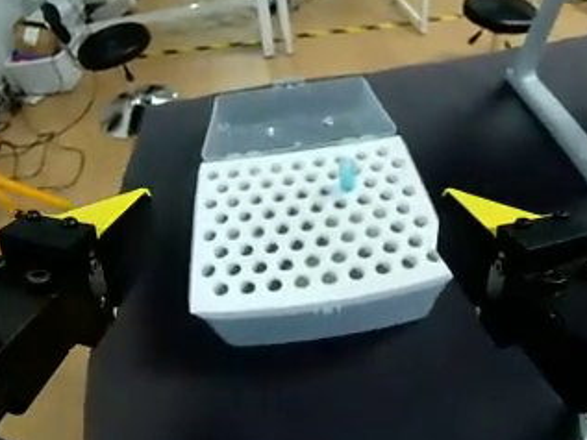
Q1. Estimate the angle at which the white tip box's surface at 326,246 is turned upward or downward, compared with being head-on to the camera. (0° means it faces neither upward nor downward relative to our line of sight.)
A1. Up by 31°.

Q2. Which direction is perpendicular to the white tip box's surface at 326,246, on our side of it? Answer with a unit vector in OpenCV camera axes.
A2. x=-0.07, y=-0.57, z=-0.82

